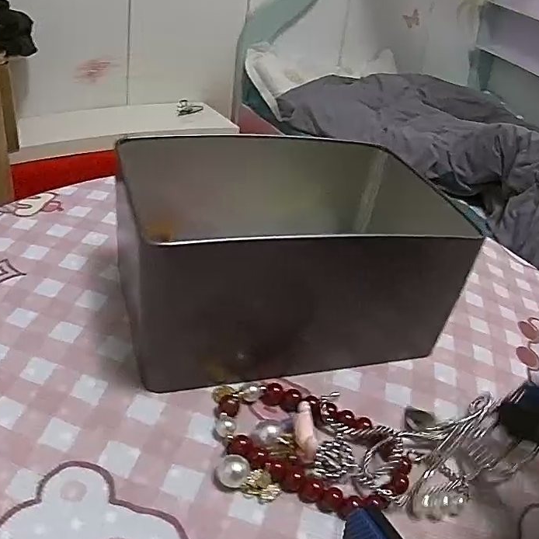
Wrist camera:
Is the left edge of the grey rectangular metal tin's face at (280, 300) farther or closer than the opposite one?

closer

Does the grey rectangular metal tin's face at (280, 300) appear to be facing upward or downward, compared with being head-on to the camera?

down

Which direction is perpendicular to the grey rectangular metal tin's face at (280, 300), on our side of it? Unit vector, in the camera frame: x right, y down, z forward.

x=0.33, y=0.58, z=-0.74

